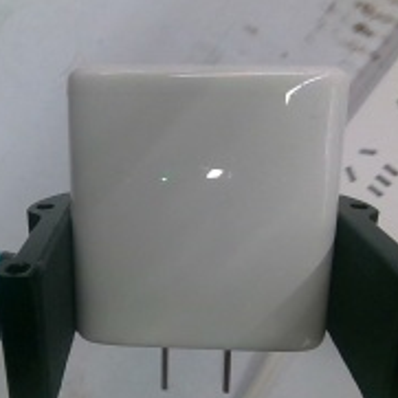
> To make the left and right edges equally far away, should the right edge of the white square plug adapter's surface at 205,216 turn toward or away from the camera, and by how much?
turn it toward the camera by 3 degrees
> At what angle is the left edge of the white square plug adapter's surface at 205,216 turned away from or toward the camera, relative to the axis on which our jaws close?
away from the camera by 3 degrees
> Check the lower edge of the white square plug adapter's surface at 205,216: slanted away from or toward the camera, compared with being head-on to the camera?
away from the camera
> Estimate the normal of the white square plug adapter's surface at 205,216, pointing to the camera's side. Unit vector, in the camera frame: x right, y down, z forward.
(0.04, 0.20, -0.98)
